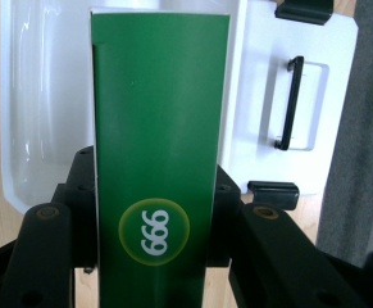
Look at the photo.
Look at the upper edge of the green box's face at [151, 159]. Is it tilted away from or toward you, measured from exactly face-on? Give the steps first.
Normal (right, down, forward): (0.24, 0.27, -0.93)
Result: Toward.
